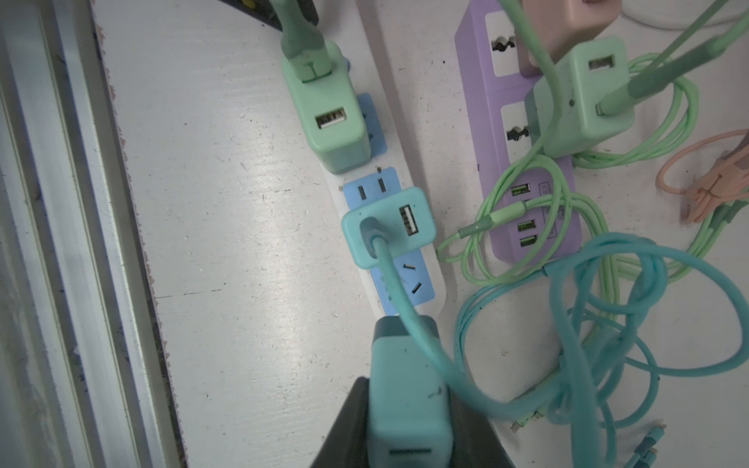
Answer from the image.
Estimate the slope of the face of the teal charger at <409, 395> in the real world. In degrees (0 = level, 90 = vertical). 49 deg
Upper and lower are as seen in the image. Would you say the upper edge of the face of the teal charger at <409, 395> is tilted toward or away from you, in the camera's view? away from me
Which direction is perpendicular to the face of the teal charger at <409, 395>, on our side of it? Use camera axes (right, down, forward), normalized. [-0.08, -0.73, -0.68]
